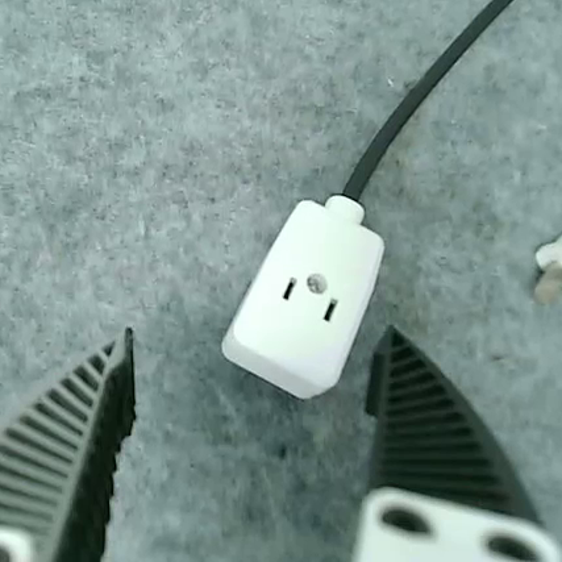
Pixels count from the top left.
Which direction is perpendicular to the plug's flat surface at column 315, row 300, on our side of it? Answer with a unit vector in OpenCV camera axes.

[0.27, -0.34, -0.90]

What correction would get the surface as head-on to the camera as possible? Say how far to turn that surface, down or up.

turn it 19 deg down

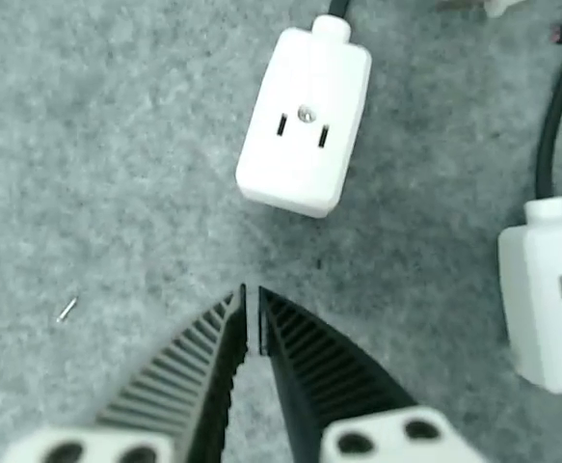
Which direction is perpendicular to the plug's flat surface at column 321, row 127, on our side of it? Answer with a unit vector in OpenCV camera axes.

[0.02, -0.11, -0.99]

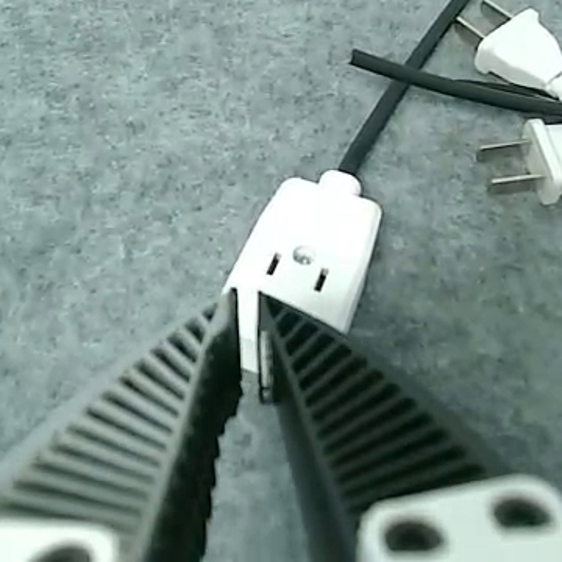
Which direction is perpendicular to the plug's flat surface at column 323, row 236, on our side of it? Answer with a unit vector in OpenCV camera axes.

[0.03, -0.53, -0.85]

